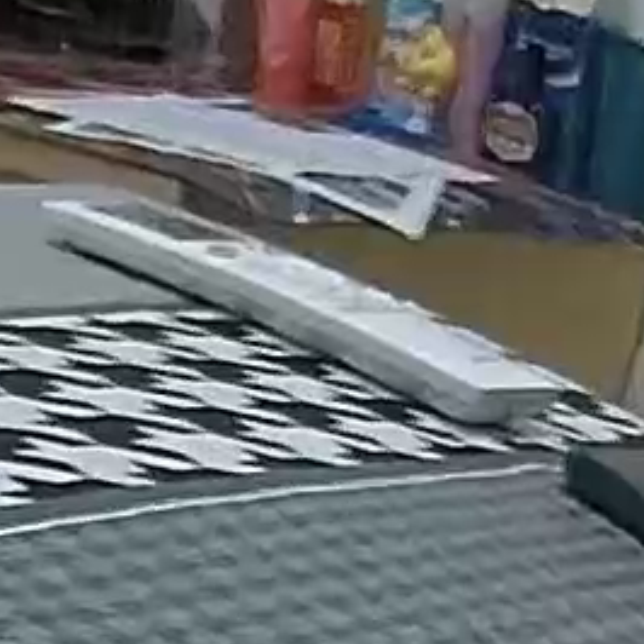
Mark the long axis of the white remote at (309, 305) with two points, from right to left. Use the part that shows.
(564, 427) and (45, 203)
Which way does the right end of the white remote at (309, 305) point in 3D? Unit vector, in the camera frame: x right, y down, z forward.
(0.77, 0.32, -0.55)
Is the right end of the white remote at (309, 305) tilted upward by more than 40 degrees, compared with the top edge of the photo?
No
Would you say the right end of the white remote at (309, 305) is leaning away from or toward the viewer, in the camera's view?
Toward
